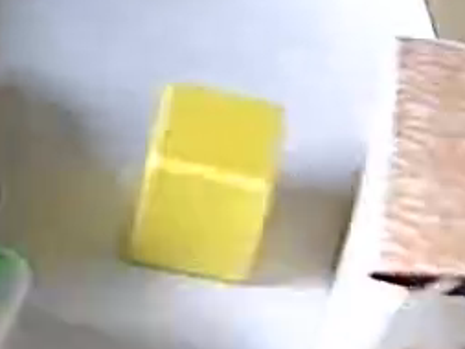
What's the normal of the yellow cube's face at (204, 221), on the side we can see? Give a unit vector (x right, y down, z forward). [-0.06, 0.61, -0.79]
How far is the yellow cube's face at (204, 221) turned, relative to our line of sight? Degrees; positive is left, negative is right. 6
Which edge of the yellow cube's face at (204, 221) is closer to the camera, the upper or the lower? upper
